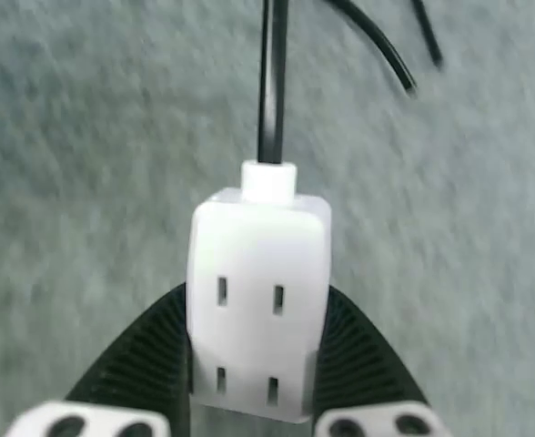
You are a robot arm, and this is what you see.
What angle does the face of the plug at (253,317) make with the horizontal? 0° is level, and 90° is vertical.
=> 28°
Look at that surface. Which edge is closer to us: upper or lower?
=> The upper edge
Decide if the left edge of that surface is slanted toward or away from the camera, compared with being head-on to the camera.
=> Away from the camera
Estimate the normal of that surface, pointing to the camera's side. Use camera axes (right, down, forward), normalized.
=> [-0.12, 0.21, -0.97]
